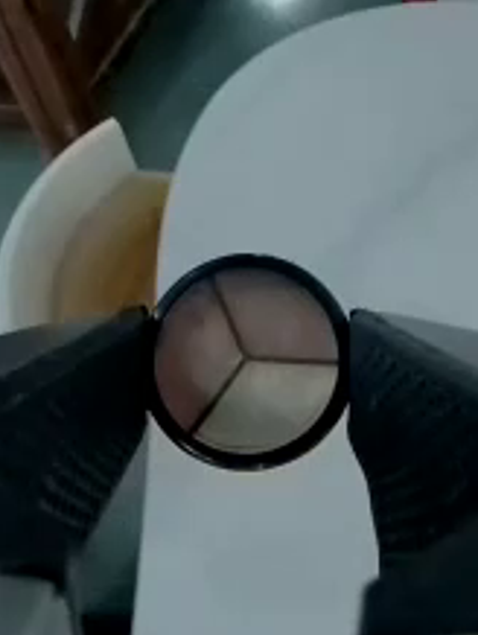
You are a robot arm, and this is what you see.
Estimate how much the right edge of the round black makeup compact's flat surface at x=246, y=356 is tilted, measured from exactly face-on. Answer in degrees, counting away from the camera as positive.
4

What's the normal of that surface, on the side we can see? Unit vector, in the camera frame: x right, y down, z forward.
[0.05, -0.09, -0.99]

